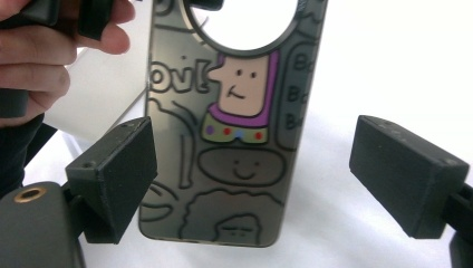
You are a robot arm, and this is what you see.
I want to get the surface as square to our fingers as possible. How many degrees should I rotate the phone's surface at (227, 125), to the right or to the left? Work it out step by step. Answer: Normal (right, down, forward): x=0.02, y=0.22, z=-0.98
Fingers: x=-0.01, y=-0.31, z=0.95
Result: turn it left by 1 degree
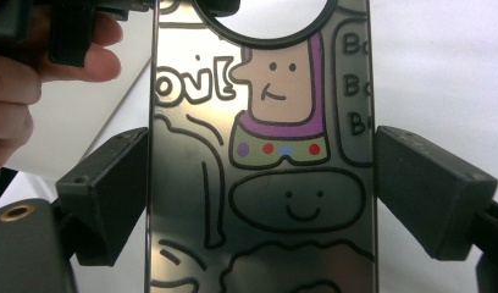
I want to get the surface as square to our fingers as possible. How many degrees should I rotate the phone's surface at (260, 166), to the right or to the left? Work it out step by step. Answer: Normal (right, down, forward): x=0.05, y=-0.13, z=-0.99
Fingers: x=-0.03, y=-0.31, z=0.95
Result: turn it left by 1 degree
